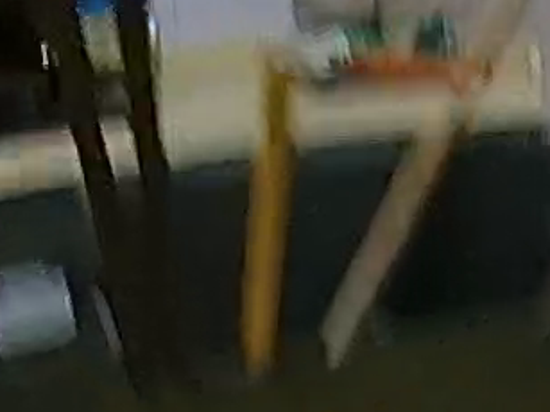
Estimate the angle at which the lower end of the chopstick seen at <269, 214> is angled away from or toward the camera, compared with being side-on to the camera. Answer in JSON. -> {"direction": "away", "degrees": 33}
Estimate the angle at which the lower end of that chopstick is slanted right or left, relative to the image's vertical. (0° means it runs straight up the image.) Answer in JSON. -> {"direction": "left", "degrees": 5}
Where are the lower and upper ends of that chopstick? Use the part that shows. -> <255, 377> and <283, 53>
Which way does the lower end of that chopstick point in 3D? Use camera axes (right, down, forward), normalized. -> x=-0.07, y=0.85, z=0.53
